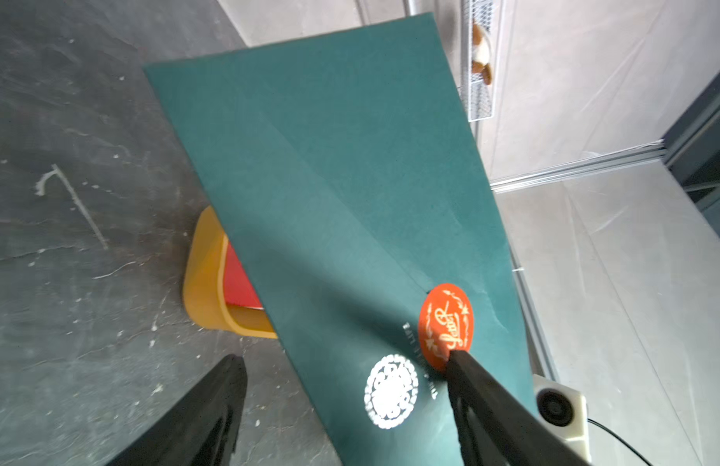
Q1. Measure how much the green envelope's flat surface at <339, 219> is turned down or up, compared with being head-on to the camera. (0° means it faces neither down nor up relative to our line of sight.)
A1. 9 degrees up

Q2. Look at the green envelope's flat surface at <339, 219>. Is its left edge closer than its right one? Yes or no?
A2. Yes

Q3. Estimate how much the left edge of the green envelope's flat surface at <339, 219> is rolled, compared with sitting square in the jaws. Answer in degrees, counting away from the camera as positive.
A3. -27

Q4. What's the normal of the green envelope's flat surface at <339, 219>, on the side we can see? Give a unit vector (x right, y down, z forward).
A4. [0.51, -0.10, -0.86]

